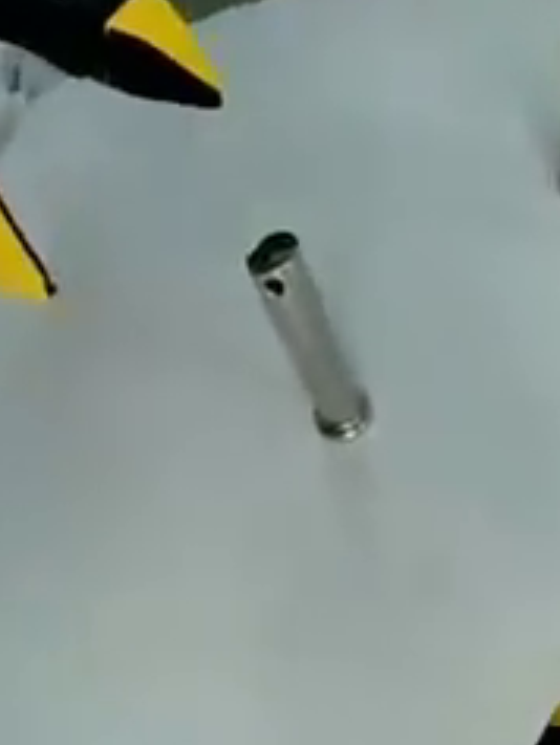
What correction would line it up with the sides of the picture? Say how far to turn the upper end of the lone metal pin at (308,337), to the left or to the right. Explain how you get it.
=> Ends: upper (263,236); lower (358,436)
Result: Turn it 25 degrees right.
